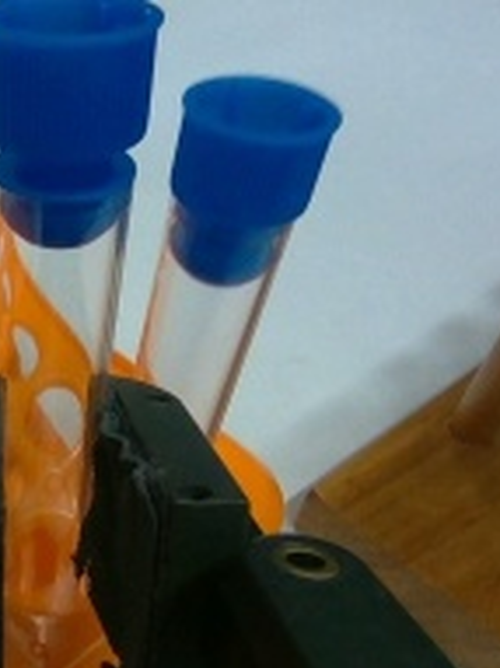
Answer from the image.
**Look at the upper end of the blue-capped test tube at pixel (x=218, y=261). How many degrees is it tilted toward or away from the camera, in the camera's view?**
Toward by 41 degrees.

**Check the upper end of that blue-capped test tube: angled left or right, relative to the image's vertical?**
Right.

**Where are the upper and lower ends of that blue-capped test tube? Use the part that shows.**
(x=264, y=79) and (x=176, y=424)

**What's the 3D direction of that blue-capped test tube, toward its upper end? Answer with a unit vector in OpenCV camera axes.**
(0.21, -0.69, -0.69)

